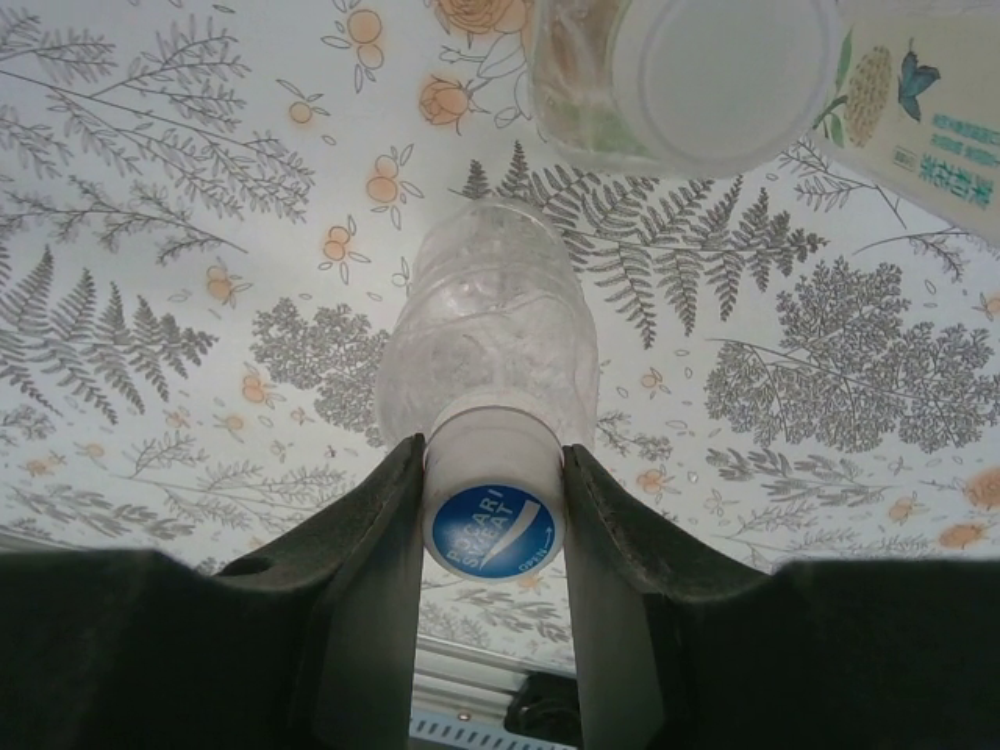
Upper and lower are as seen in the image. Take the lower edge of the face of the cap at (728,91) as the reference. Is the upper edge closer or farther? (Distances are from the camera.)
Closer
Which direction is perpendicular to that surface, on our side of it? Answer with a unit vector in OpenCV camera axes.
(-0.02, 0.54, -0.84)
